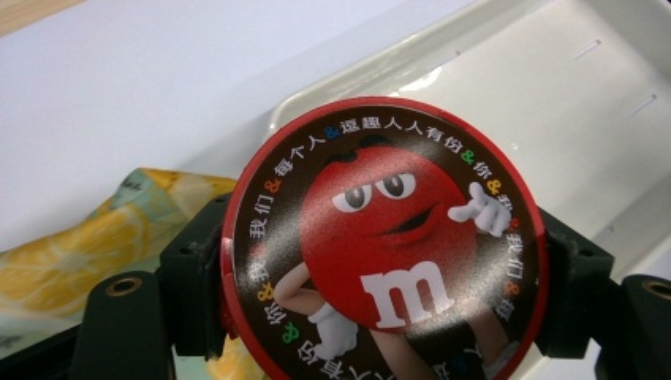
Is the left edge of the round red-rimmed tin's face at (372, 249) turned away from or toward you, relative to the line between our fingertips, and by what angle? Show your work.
Normal (right, down, forward): (0.06, -0.22, -0.97)
Line between the fingertips: (1.00, 0.00, 0.00)
Result: toward me by 3°
